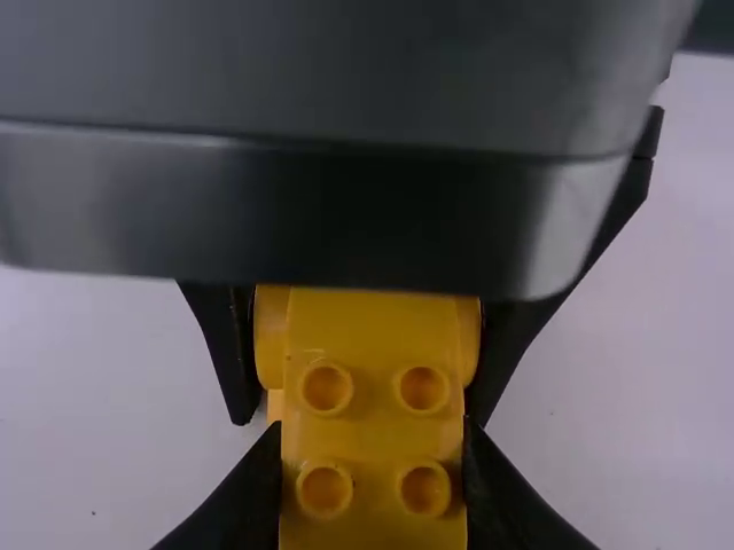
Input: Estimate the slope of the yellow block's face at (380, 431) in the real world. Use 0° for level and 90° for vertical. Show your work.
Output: Normal (right, down, forward): (0.04, -0.25, -0.97)
Up: (0.04, -0.21, -0.98)
Result: 2 deg
